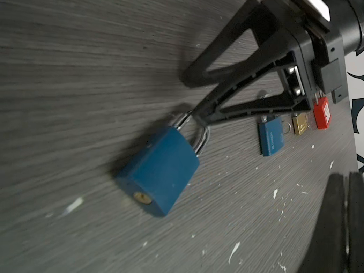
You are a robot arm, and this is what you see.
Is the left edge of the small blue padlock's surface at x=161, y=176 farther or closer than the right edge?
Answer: Closer.
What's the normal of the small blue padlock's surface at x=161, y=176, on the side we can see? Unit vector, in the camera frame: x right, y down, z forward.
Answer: (0.63, -0.01, -0.78)
